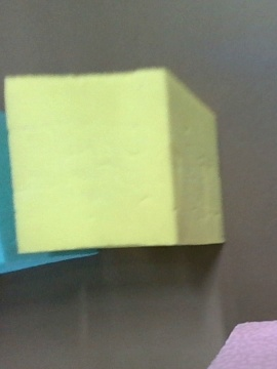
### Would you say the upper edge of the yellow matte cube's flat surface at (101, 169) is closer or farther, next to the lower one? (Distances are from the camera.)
Farther.

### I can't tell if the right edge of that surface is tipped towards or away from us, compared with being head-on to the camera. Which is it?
Towards us.

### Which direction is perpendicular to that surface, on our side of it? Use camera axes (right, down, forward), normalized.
x=-0.45, y=-0.13, z=-0.89

